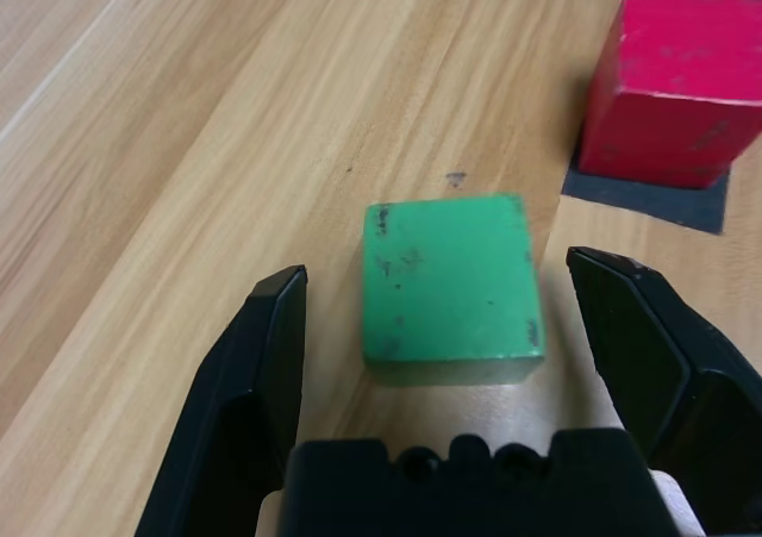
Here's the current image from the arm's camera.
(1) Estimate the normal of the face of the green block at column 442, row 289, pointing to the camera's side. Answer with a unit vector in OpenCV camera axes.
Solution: x=-0.13, y=-0.35, z=-0.93
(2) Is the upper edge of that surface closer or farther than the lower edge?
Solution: farther
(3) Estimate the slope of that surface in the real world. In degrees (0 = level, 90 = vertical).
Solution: 2°
